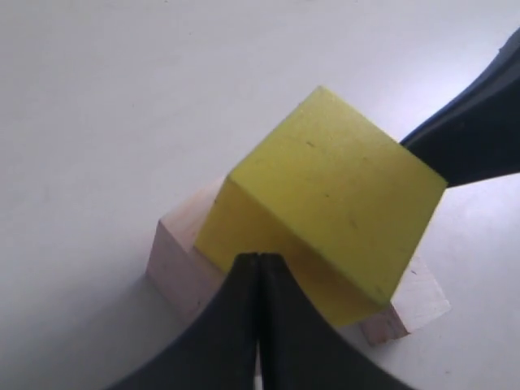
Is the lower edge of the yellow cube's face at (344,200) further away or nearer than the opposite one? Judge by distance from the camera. nearer
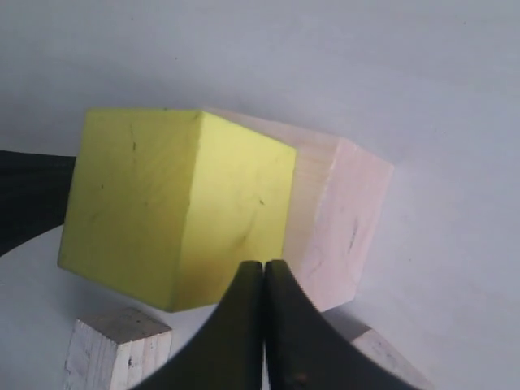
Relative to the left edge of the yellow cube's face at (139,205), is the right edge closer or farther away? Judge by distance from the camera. closer
